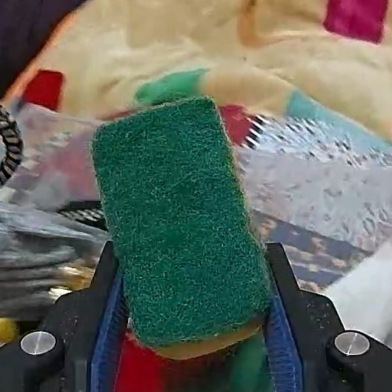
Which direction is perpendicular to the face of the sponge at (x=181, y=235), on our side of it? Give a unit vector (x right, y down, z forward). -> (-0.11, -0.36, -0.93)
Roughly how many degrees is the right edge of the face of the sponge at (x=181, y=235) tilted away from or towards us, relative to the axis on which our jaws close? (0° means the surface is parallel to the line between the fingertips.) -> Towards by 7 degrees
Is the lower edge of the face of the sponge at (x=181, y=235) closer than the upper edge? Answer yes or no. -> Yes
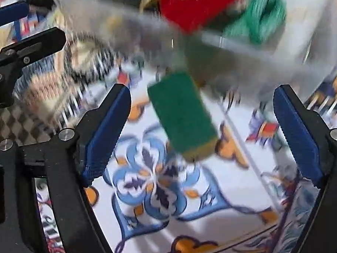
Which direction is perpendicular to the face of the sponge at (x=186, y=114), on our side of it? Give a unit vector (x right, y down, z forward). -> (-0.24, -0.28, -0.93)
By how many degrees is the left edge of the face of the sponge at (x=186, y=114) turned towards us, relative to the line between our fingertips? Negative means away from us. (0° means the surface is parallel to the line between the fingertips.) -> -7
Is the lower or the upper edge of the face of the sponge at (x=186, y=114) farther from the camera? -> Upper
